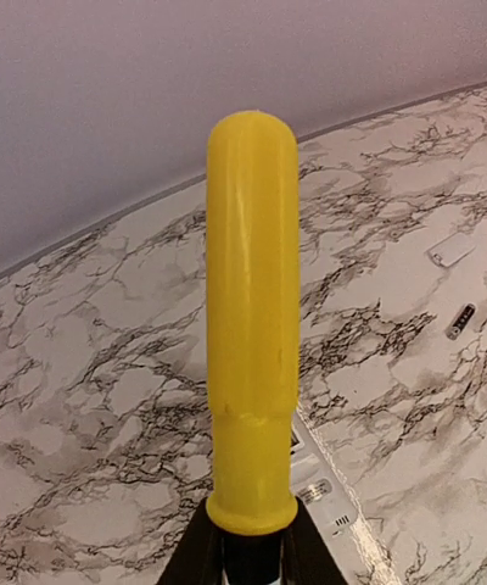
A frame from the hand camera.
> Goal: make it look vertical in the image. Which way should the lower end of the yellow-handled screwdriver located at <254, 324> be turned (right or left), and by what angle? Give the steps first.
Ends: lower <252, 535>; upper <255, 112>
Result: 0°
